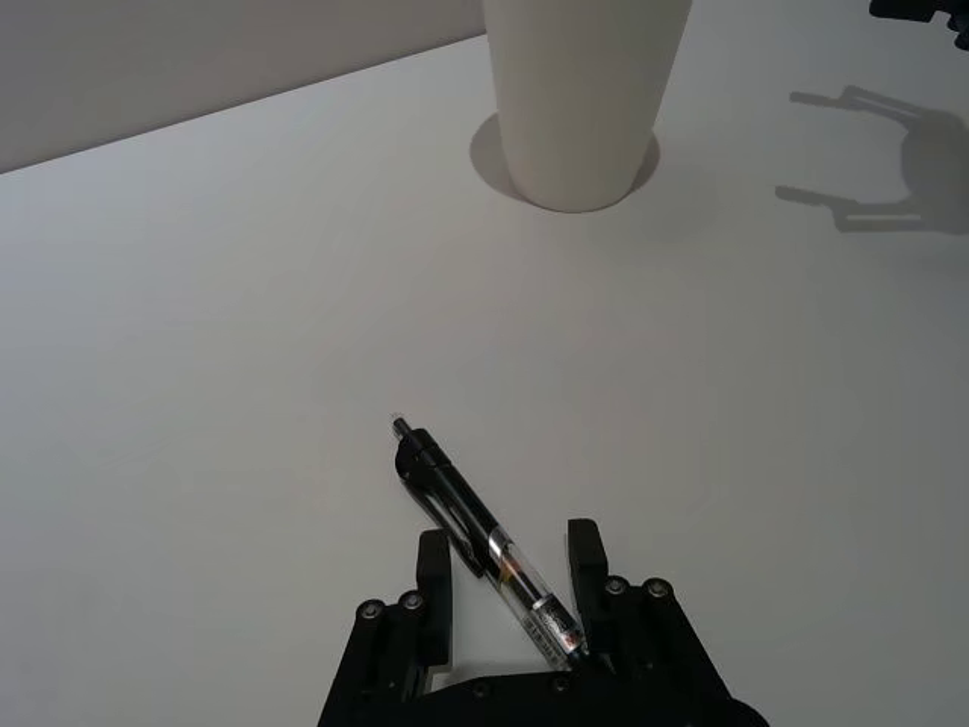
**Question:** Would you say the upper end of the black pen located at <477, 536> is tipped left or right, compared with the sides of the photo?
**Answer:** Left.

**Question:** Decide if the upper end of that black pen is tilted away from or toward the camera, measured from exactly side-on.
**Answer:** Away.

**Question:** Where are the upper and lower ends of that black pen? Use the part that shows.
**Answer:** <386, 422> and <578, 660>

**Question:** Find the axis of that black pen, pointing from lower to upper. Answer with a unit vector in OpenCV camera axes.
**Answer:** [-0.62, -0.64, 0.45]

